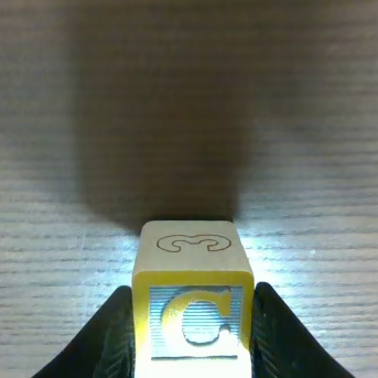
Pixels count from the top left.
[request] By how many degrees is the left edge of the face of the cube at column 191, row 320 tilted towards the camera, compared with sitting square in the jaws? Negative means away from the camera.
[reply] 2
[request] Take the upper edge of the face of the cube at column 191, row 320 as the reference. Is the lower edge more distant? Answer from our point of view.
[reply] Yes
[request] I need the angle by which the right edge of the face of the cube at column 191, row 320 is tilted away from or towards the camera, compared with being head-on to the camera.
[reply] 3° away from the camera
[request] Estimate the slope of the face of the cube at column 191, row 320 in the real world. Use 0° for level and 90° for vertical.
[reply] 9°
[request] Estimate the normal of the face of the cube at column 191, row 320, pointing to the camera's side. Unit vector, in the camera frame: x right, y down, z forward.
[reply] [0.04, 0.15, -0.99]
